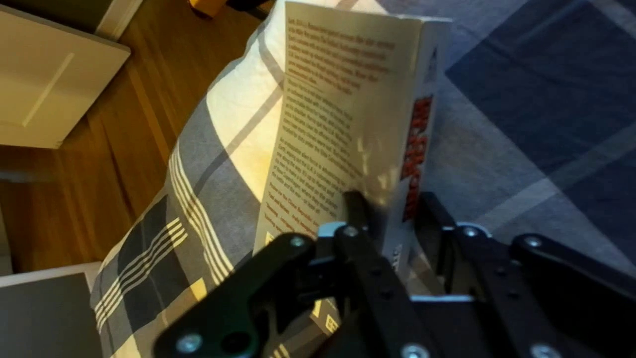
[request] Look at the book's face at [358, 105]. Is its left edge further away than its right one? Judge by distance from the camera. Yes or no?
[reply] yes
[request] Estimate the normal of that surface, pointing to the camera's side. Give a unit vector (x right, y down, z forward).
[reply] x=-0.78, y=0.19, z=-0.59
